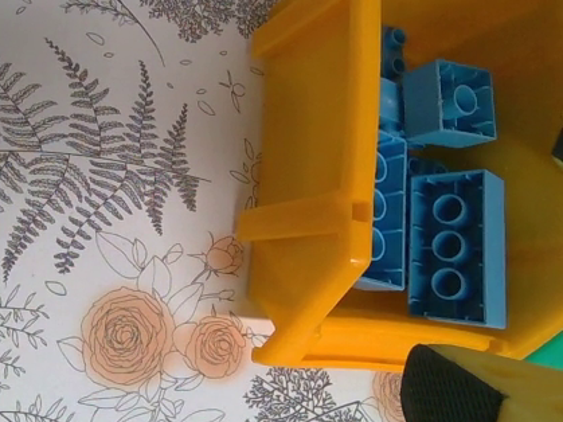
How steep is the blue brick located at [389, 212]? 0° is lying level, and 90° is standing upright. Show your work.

Ends: lower [386, 292]; upper [393, 132]
Axis, upper to lower (right, down, forward): [-0.10, 0.96, -0.25]
Up: [0.56, -0.12, -0.82]
Result: 2°

